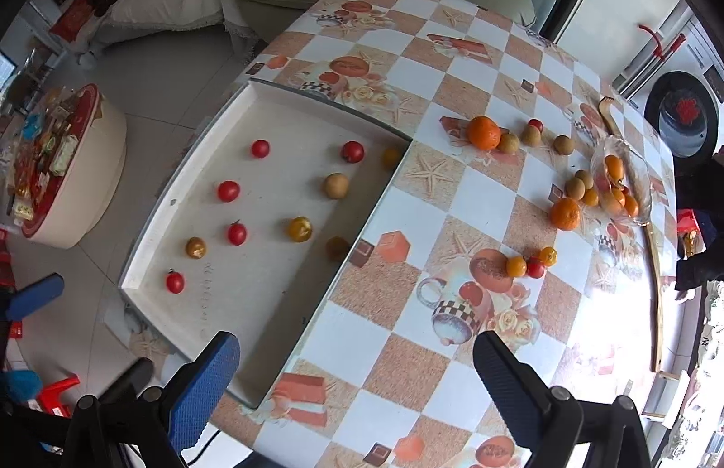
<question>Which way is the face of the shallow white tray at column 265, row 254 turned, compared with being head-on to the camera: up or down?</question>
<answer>Up</answer>
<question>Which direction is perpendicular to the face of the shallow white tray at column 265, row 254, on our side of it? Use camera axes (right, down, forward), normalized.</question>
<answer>[0.00, -0.25, -0.97]</answer>
